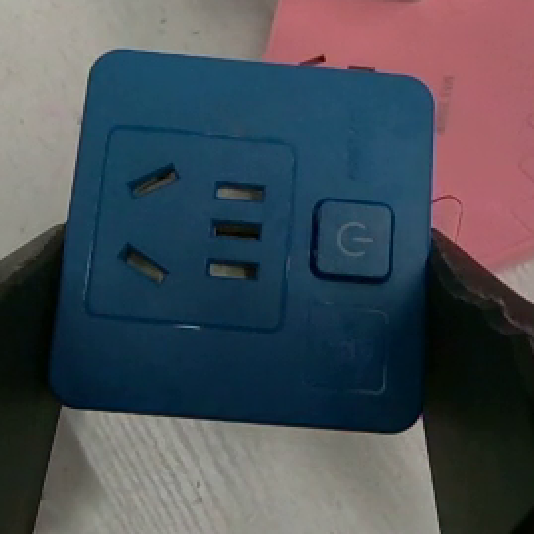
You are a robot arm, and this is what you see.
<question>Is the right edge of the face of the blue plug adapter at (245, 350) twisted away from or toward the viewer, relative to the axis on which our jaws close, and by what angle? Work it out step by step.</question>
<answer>Normal (right, down, forward): [0.02, -0.14, -0.99]
Line between the fingertips: [1.00, 0.01, -0.01]
Result: 2° away</answer>
